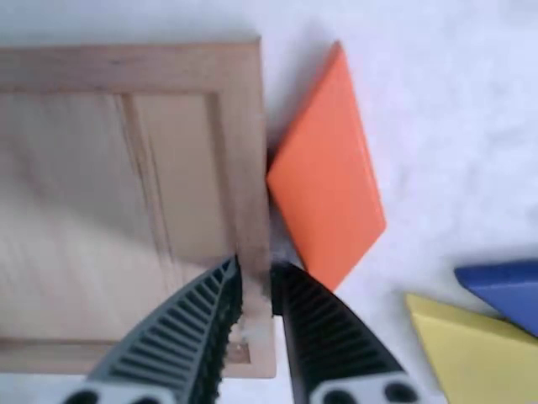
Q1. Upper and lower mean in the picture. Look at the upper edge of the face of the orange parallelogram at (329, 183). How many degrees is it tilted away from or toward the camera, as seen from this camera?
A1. 34 degrees toward the camera

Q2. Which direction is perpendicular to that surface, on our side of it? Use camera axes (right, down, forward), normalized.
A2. x=0.03, y=0.59, z=-0.81

